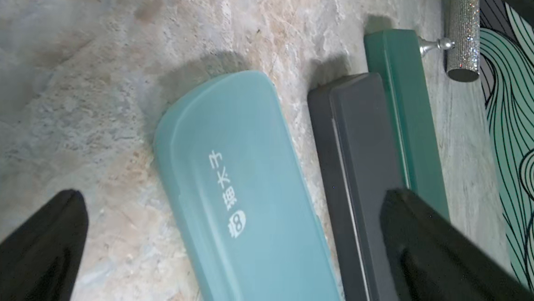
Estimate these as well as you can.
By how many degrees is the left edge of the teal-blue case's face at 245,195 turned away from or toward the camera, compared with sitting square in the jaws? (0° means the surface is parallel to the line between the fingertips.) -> 42° toward the camera
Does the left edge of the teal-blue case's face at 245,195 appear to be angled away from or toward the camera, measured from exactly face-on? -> toward the camera
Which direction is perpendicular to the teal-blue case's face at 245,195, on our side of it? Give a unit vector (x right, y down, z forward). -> x=0.73, y=0.03, z=-0.68
